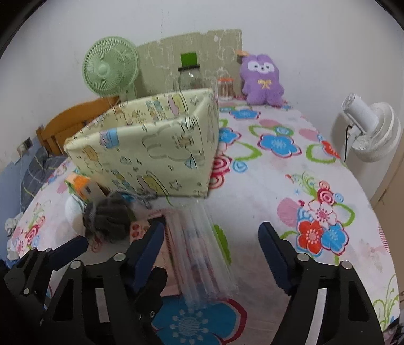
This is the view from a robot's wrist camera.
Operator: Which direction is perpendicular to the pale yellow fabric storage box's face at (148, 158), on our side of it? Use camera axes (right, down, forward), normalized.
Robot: [-0.12, 0.64, -0.76]
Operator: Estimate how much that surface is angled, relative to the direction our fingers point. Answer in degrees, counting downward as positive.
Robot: 28
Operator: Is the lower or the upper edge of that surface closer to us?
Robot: Upper
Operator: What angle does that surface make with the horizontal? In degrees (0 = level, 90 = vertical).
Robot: 90°
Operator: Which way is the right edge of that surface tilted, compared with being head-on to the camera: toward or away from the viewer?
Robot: Toward
